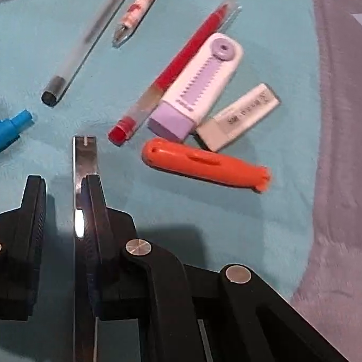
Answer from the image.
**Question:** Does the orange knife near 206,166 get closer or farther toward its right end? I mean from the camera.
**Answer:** Farther

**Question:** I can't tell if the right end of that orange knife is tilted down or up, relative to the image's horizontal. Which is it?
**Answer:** Down

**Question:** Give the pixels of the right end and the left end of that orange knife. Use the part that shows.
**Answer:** 270,182 and 143,148

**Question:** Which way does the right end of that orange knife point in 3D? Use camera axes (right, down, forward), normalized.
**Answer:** [0.94, 0.26, 0.24]

